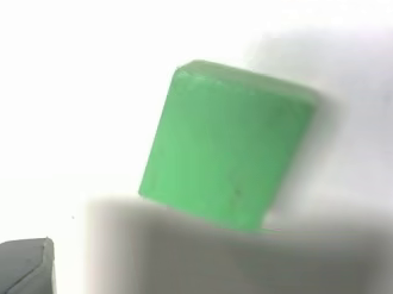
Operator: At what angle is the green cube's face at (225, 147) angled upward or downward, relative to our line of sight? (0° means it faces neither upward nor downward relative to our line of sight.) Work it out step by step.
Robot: Normal (right, down, forward): [-0.11, 0.17, -0.98]
Result: 10° down
